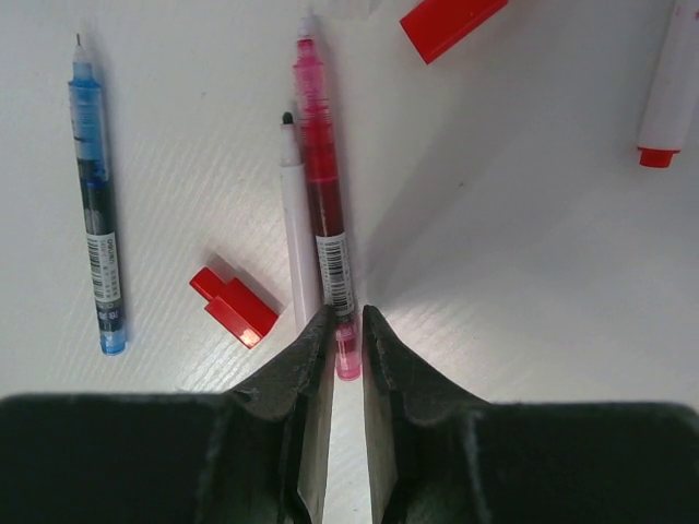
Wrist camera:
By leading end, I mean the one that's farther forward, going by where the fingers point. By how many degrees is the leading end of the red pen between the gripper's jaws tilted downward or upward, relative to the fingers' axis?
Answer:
Up by 59 degrees.
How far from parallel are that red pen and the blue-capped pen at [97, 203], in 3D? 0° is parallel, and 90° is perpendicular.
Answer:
15 degrees.
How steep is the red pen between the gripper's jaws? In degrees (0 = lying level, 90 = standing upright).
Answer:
3 degrees.
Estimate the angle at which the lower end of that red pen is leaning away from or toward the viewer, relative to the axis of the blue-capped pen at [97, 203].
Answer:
Toward by 6 degrees.
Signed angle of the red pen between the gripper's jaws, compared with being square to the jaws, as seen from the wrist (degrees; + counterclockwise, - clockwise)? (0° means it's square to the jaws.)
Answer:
8
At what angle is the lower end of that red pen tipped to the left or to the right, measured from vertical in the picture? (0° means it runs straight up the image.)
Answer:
Right by 8 degrees.
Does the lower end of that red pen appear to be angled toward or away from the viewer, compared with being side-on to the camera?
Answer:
Away.
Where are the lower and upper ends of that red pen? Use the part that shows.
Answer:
[351, 380] and [301, 17]
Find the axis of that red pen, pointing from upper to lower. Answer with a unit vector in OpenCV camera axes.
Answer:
(0.12, 0.93, 0.35)
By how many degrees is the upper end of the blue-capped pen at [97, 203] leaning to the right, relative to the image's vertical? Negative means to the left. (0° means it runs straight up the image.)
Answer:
-7
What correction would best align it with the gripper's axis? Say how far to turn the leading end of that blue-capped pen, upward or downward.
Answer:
Turn it down by 64 degrees.
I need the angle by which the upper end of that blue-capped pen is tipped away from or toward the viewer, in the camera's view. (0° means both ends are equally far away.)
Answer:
Toward by 21 degrees.
